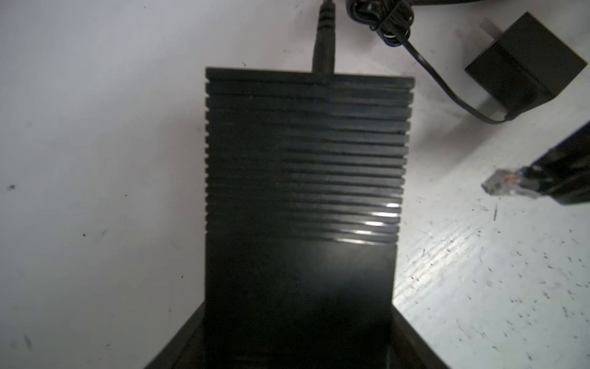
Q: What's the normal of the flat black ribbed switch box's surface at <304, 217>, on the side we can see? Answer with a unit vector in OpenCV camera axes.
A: [-0.01, 0.11, -0.99]
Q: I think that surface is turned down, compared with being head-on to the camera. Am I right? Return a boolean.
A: True
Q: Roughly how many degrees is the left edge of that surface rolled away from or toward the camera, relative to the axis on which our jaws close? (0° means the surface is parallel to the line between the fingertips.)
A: Away by 2°.
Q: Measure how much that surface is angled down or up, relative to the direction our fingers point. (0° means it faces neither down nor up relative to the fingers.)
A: Up by 21°.
